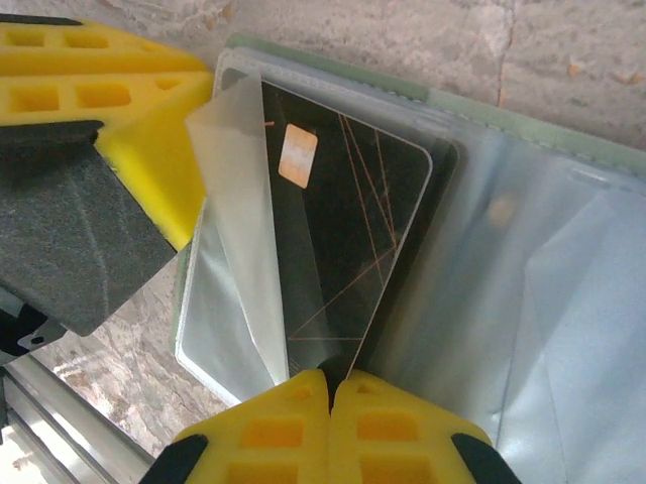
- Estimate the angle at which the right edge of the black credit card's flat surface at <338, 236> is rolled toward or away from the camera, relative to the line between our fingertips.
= Toward by 34°
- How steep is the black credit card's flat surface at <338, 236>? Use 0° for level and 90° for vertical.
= 3°
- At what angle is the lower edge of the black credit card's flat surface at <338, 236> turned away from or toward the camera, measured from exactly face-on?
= Away by 14°
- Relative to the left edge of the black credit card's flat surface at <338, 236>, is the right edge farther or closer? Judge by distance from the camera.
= Closer
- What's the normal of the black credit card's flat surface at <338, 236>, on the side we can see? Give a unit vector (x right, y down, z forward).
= x=-0.56, y=0.22, z=-0.80
